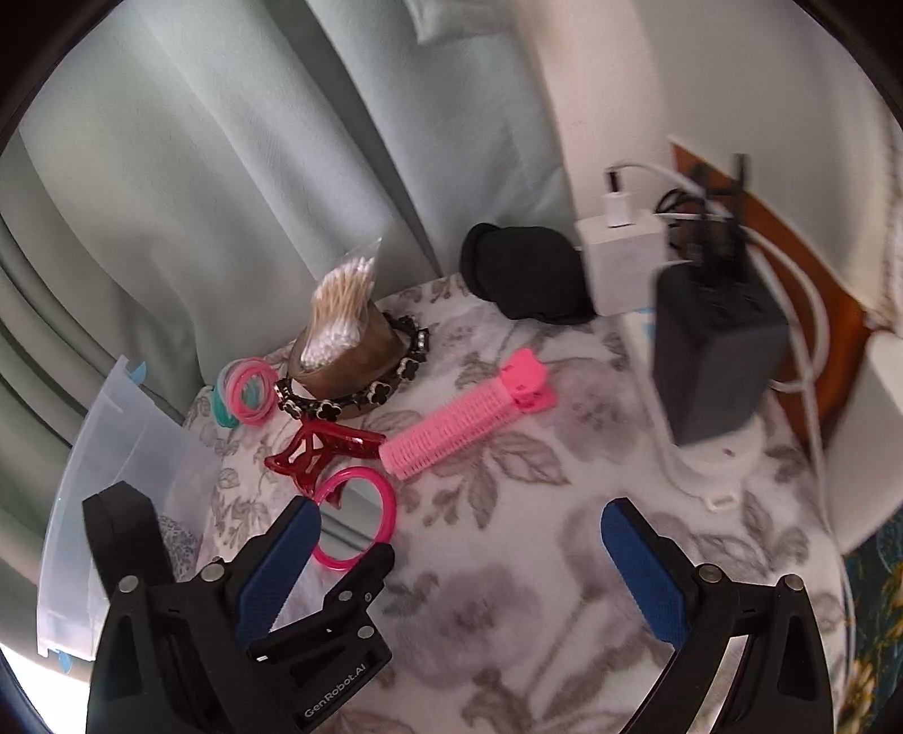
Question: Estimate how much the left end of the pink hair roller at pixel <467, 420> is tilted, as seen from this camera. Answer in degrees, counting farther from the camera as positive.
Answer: 5

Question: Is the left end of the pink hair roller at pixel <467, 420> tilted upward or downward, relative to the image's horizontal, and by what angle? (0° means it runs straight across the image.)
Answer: 30 degrees downward

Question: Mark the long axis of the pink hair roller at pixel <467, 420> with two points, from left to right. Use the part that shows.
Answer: <385, 467> and <548, 372>

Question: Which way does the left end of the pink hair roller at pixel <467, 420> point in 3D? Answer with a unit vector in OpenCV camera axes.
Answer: (-0.86, 0.51, 0.05)

